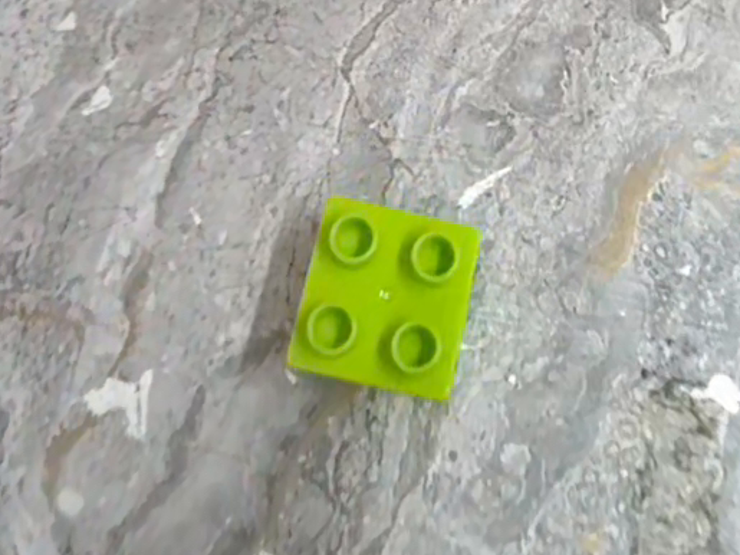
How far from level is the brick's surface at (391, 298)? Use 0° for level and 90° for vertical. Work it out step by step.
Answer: Normal (right, down, forward): (-0.19, -0.04, -0.98)
Up: (-0.07, -0.15, -0.99)
Result: 9°
